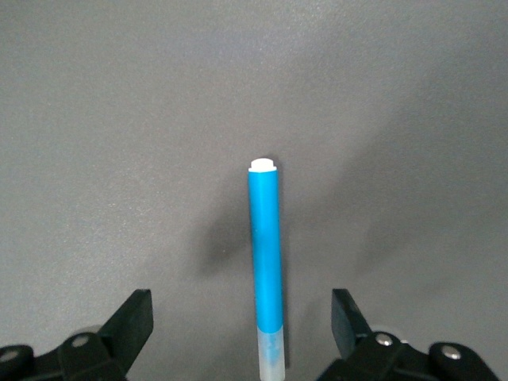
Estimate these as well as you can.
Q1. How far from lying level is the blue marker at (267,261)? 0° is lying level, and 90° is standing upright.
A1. 3°

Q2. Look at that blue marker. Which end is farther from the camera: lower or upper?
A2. lower

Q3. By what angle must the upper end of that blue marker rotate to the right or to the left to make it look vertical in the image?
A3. turn it right by 3°

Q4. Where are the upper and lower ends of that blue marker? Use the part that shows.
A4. (262,158) and (272,380)

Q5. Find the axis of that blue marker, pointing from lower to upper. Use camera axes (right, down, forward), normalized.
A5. (-0.05, -0.98, -0.19)

